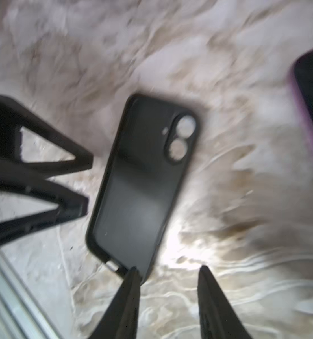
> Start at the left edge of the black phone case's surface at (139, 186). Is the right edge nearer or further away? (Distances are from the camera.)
Nearer
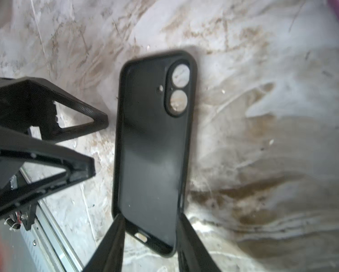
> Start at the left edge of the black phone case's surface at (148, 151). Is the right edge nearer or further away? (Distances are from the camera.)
Nearer
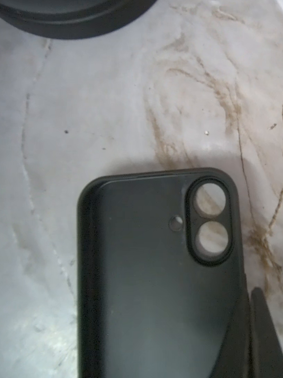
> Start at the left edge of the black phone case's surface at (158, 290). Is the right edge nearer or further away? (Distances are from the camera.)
Nearer
